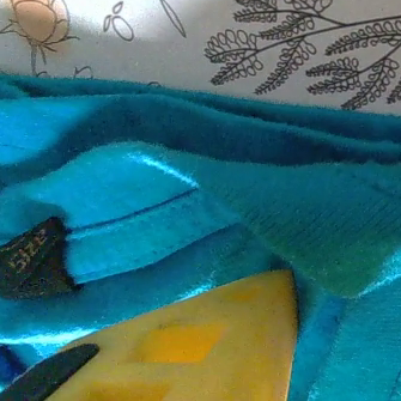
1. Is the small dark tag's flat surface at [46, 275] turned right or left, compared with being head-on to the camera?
Left.
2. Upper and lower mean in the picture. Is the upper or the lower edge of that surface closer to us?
The upper edge.
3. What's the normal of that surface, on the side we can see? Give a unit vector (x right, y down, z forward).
(-0.10, 0.38, -0.92)
